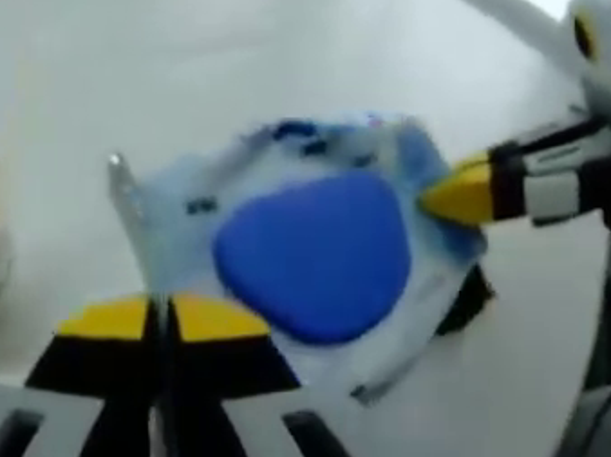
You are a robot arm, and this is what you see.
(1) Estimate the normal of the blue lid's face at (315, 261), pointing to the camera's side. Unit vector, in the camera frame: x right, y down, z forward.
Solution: x=0.50, y=-0.43, z=-0.75
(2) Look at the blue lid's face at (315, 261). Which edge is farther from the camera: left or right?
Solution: right
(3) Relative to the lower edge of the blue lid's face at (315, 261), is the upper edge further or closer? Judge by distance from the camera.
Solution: further
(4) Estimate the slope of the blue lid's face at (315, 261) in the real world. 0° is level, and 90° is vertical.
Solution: 12 degrees
